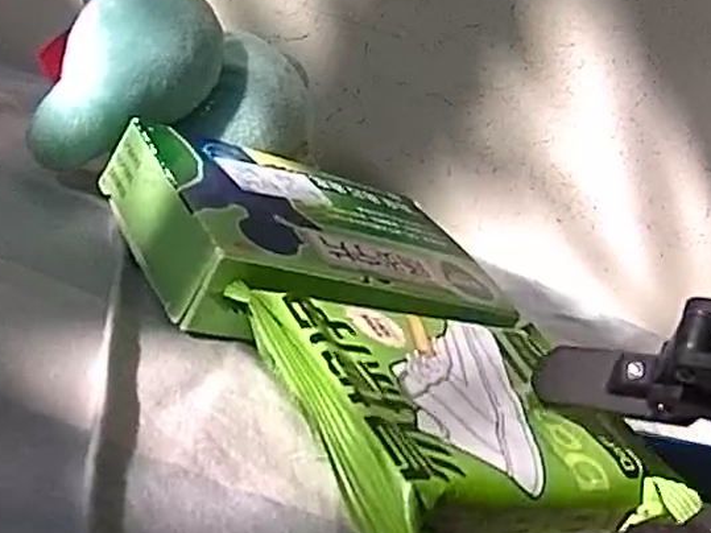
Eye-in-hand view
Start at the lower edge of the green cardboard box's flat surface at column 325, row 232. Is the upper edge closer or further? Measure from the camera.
Further
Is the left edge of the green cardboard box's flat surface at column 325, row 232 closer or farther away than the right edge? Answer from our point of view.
Closer
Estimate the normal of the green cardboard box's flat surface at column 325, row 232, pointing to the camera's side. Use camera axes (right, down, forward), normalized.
[0.47, -0.80, -0.37]
